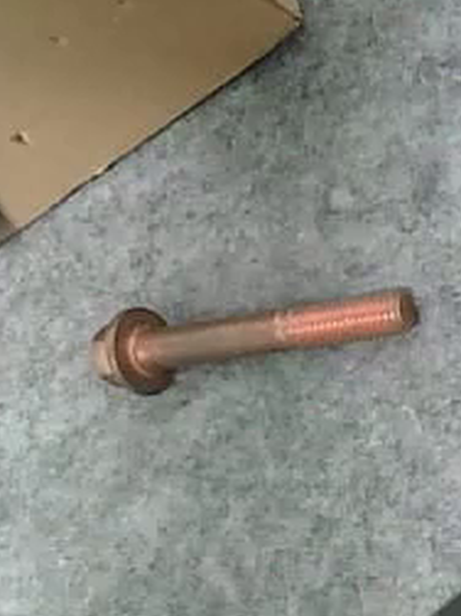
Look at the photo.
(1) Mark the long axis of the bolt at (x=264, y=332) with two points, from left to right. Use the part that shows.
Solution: (x=94, y=361) and (x=417, y=307)
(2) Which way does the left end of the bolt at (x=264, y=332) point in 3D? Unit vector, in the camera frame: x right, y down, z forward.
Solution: (-0.78, 0.15, 0.61)
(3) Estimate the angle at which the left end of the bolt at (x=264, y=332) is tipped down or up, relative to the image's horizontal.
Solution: down by 9°
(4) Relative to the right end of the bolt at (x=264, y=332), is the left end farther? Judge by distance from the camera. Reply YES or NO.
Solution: YES
